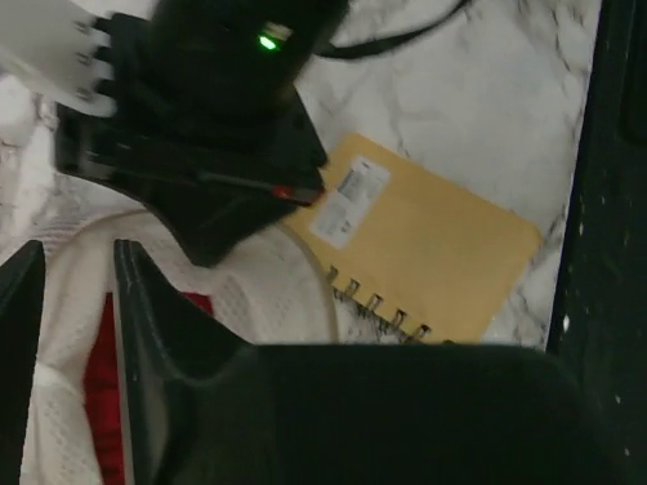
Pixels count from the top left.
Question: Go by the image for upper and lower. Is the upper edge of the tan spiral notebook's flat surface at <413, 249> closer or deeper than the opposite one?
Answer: deeper

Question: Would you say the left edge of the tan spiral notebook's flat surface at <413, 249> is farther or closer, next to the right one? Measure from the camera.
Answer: closer

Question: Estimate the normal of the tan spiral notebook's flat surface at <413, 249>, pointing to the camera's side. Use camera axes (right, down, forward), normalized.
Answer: [0.11, -0.19, -0.98]

